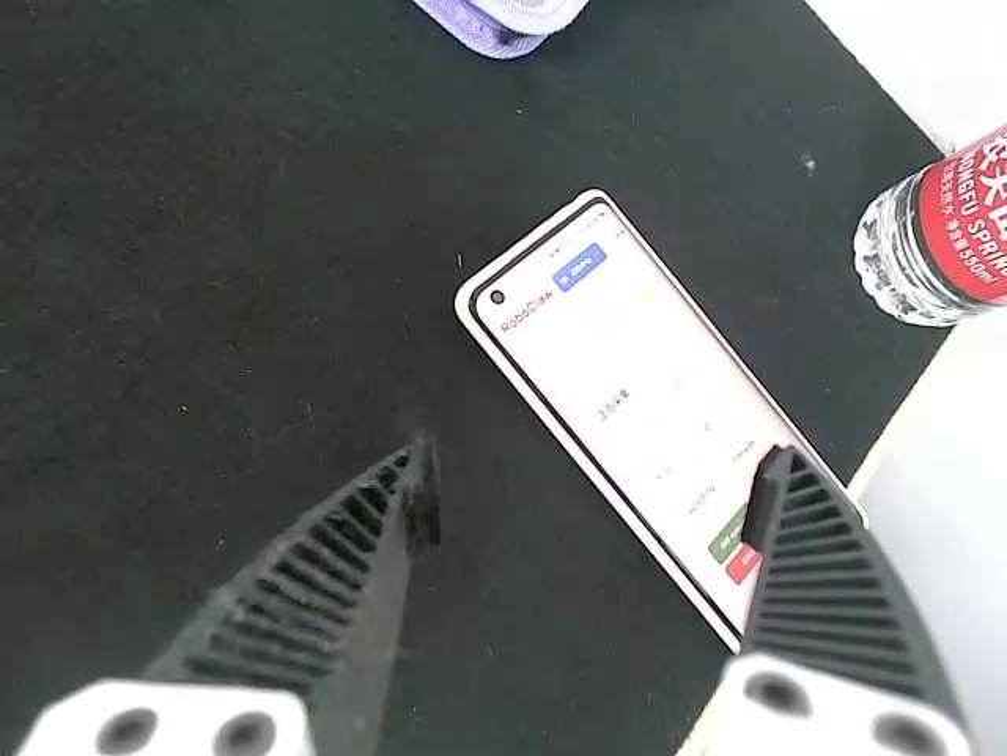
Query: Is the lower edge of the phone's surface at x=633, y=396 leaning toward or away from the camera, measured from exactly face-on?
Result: toward
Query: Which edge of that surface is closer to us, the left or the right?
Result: left
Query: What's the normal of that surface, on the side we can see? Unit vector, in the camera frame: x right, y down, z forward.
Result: (0.31, -0.19, -0.93)
